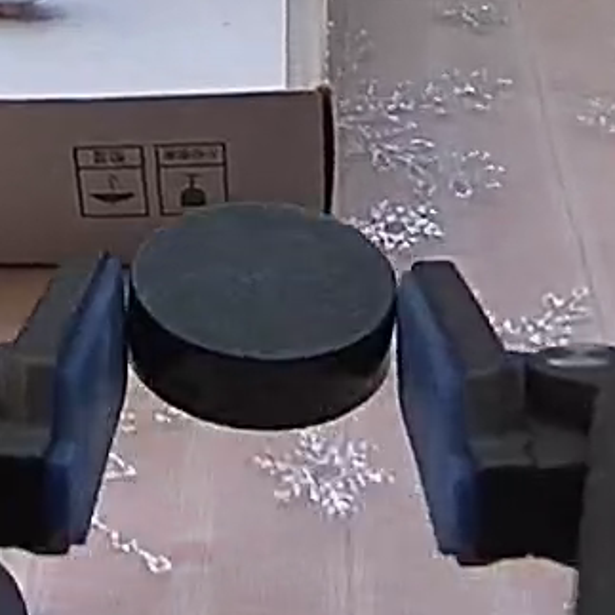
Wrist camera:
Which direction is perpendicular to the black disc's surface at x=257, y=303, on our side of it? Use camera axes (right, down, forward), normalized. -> x=0.00, y=-0.78, z=-0.63
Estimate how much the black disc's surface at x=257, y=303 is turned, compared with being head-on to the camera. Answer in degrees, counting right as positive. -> -1
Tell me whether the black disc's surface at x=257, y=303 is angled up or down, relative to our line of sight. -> up
